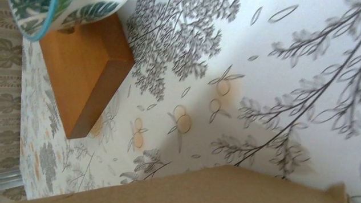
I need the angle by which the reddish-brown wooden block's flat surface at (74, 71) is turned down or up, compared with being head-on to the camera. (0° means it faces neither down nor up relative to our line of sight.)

3° down.

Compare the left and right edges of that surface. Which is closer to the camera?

The right edge.

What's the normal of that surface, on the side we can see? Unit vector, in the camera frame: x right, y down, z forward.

[-0.74, 0.04, -0.68]

